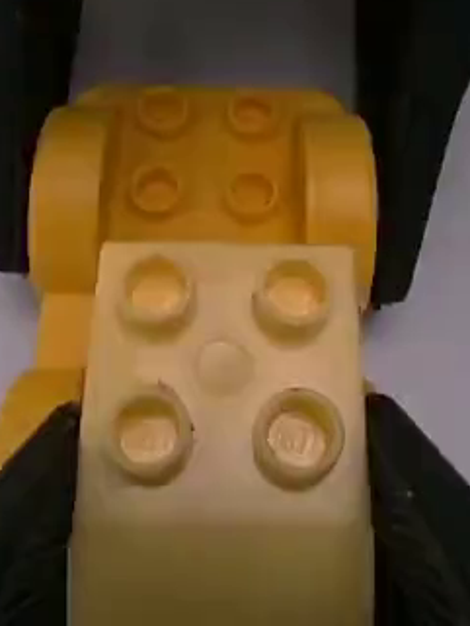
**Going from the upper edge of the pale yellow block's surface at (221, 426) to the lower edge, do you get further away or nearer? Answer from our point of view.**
Nearer

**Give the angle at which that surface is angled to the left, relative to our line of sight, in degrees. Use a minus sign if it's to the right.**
0

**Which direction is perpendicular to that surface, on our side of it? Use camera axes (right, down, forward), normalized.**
[0.02, -0.31, -0.95]

